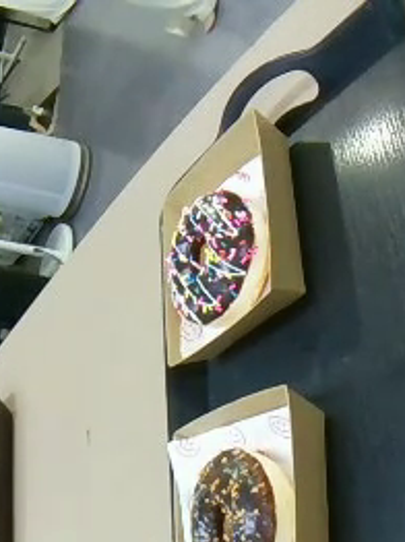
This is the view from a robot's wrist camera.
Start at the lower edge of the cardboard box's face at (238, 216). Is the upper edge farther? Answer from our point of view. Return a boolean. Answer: True
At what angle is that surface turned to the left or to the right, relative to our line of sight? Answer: To the left by 54°.
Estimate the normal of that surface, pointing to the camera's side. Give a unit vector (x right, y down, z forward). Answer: x=-0.80, y=-0.24, z=-0.55
